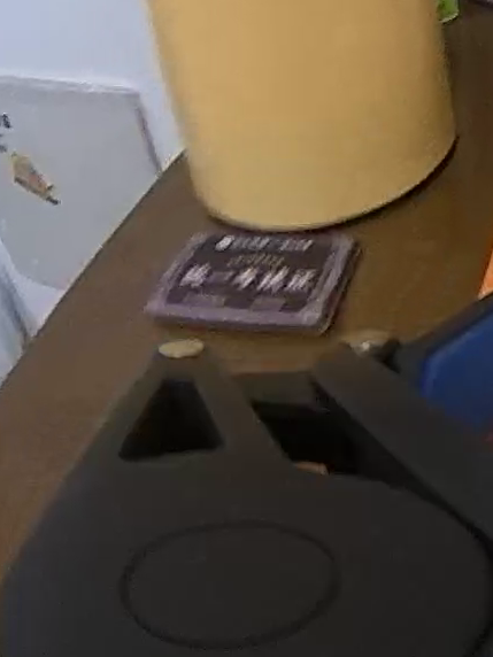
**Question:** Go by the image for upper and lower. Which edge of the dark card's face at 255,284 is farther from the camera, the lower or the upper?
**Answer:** upper

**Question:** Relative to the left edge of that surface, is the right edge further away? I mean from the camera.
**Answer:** no

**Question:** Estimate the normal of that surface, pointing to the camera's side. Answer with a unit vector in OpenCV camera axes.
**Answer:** (-0.31, -0.74, -0.60)

